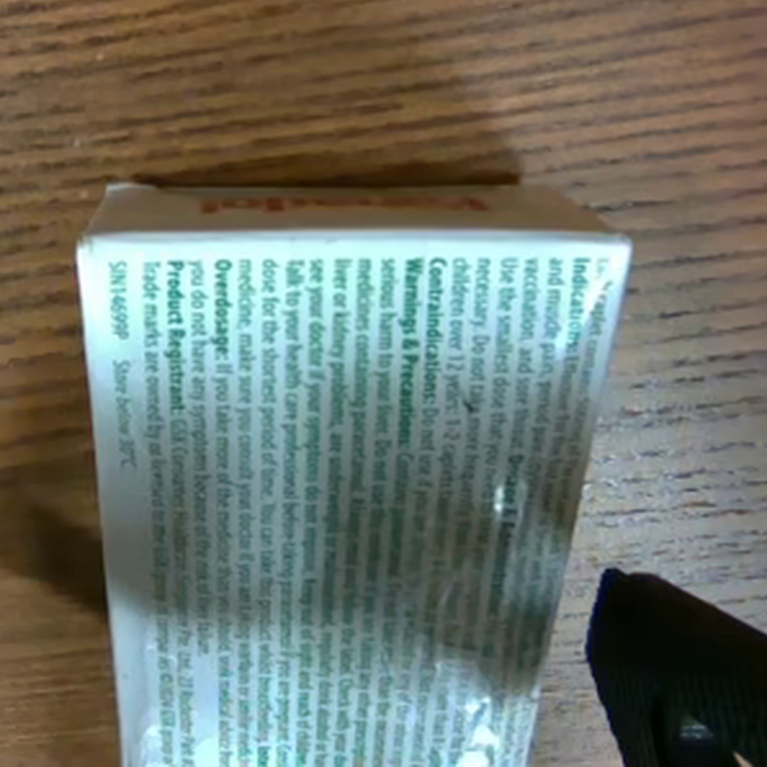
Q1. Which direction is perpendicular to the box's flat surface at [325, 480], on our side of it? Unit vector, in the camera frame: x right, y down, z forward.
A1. [0.18, 0.45, -0.87]

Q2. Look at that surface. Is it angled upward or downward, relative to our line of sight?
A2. Downward.

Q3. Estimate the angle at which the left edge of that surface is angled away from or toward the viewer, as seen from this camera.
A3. 8° toward the viewer.

